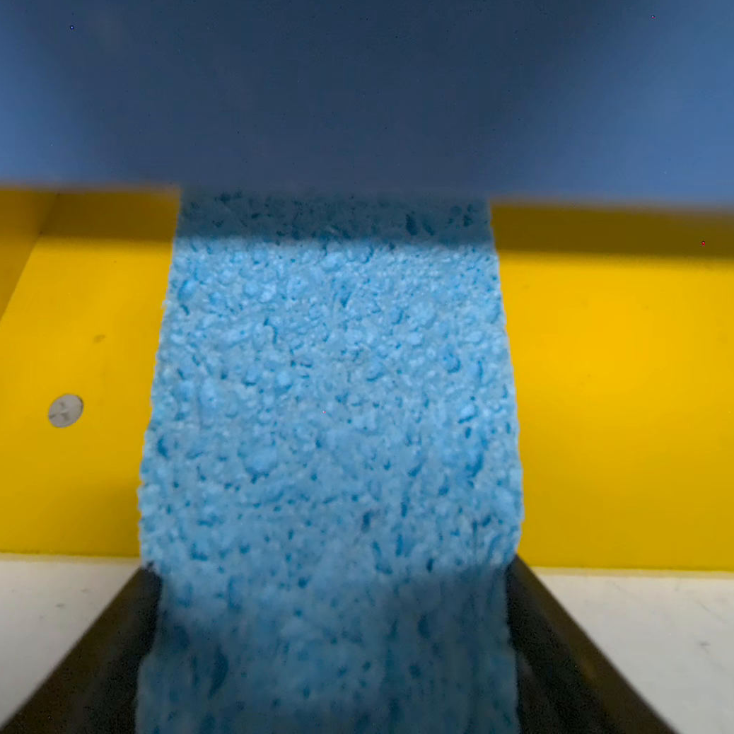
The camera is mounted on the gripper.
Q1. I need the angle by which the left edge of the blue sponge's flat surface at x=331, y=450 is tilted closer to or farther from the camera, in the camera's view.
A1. Closer to the camera by 4°

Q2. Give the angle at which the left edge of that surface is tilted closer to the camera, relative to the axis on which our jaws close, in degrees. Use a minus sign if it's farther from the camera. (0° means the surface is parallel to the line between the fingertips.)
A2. 3

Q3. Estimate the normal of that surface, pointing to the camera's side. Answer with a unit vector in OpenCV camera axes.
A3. [0.14, -0.28, -0.95]

